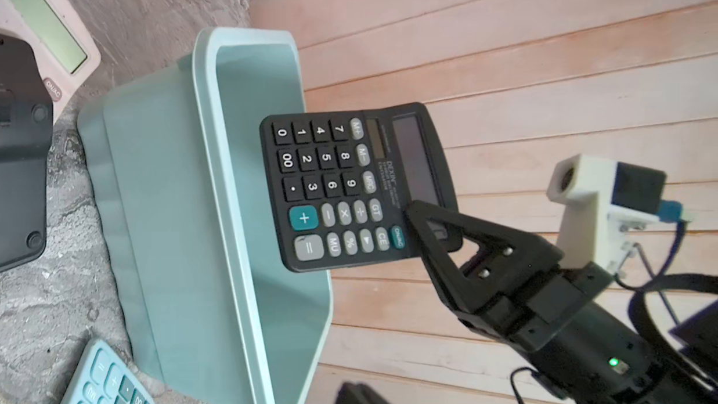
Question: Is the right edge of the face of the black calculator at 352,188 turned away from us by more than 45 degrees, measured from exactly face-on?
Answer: no

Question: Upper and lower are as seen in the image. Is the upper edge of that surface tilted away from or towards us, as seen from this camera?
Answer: away from us

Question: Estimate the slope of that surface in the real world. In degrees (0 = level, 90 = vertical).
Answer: 47 degrees

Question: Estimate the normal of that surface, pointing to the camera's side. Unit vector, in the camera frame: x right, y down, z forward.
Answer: x=0.55, y=-0.21, z=-0.81

